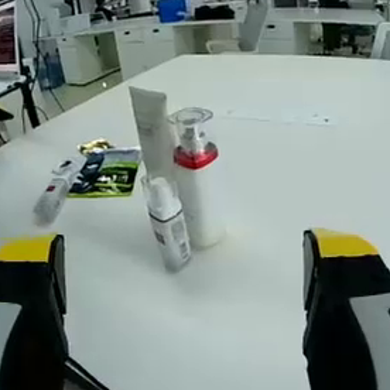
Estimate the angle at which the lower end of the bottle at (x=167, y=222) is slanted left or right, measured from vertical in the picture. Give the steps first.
Ends: lower (x=181, y=269); upper (x=154, y=174)
Result: 16 deg right
